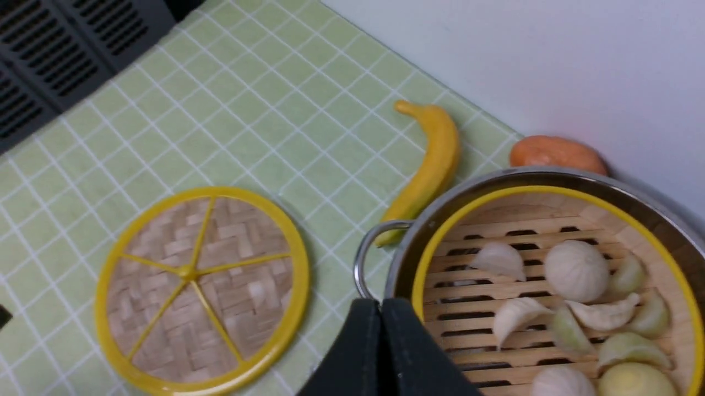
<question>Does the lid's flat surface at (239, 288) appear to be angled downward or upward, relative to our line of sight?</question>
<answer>up</answer>
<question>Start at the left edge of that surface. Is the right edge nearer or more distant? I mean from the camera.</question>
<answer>nearer</answer>
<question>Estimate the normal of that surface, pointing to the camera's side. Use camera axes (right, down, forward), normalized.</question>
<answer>(-0.09, -0.46, -0.89)</answer>
